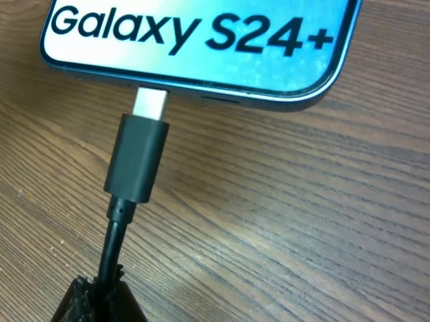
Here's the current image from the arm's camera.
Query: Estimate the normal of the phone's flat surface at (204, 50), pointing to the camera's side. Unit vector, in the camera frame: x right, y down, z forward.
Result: (-0.08, -0.16, -0.98)
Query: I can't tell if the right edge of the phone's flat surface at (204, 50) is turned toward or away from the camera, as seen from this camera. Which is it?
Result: toward
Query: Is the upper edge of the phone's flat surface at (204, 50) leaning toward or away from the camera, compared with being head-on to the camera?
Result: away
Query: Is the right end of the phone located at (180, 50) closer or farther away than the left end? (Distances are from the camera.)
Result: closer
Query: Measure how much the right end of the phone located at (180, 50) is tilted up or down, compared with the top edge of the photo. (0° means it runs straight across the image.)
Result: 5 deg down
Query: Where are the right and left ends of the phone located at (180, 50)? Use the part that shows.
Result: (342, 64) and (40, 38)
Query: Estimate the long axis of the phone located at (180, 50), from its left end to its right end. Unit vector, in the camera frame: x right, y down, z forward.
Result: (0.97, 0.23, -0.11)
